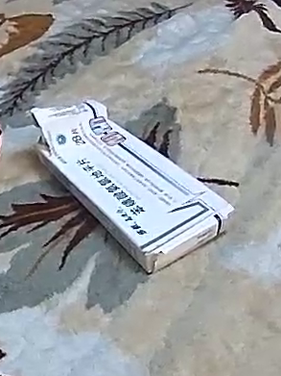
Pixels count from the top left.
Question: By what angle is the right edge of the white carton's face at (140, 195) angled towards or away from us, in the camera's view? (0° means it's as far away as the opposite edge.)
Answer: towards by 8 deg

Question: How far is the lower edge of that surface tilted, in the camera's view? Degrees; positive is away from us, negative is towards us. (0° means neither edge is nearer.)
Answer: -52

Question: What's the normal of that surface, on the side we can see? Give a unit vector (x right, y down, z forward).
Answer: x=-0.08, y=-0.79, z=-0.61

